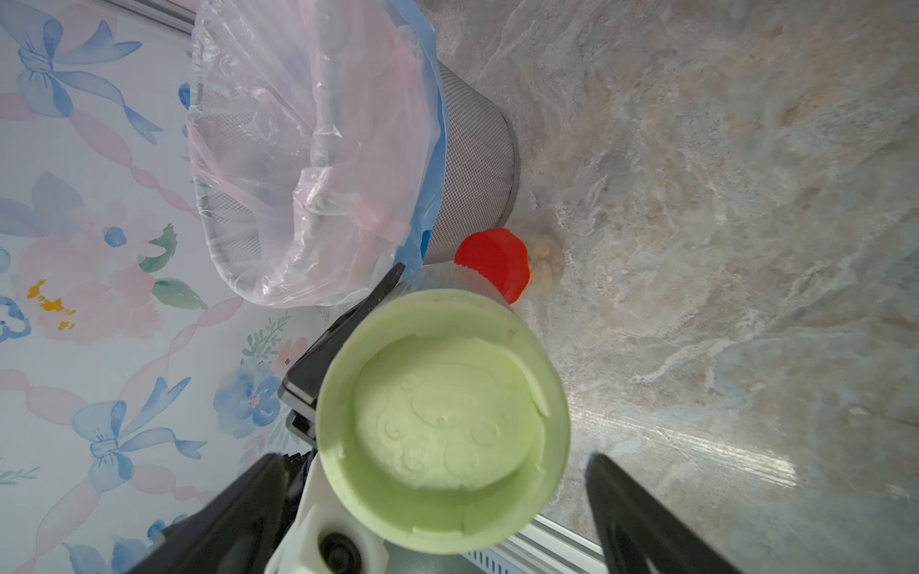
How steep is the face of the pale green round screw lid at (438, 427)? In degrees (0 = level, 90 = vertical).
35 degrees
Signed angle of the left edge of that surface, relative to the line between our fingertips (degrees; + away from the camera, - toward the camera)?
5
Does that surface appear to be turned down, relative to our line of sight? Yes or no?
Yes
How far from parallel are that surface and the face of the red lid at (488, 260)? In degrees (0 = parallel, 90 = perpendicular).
33 degrees
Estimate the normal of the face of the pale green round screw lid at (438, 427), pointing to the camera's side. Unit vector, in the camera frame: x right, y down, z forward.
(-0.03, 0.16, -0.99)
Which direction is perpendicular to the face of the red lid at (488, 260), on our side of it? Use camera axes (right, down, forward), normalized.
(-0.57, 0.12, -0.81)
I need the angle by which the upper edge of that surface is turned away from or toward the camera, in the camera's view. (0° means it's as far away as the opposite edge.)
Toward by 4 degrees
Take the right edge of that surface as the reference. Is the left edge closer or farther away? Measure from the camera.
Farther away
